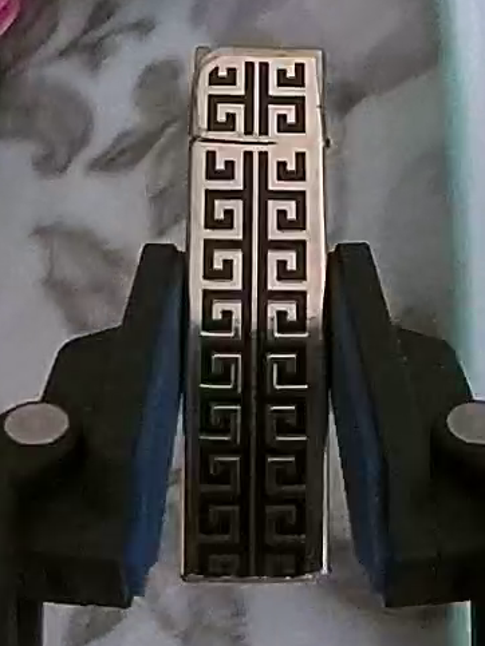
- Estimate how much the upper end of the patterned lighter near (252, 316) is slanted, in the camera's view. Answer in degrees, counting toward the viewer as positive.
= -3
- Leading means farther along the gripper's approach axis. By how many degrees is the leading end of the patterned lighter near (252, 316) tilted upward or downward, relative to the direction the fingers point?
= 54 deg up
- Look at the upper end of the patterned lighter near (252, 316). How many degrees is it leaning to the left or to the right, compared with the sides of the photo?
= 0 deg
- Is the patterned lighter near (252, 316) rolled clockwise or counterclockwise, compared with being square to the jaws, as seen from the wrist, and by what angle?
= 1 deg CCW
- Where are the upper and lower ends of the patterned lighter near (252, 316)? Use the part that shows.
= (250, 50) and (253, 579)
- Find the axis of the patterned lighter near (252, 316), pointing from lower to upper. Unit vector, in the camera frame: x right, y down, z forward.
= x=0.00, y=-1.00, z=0.05
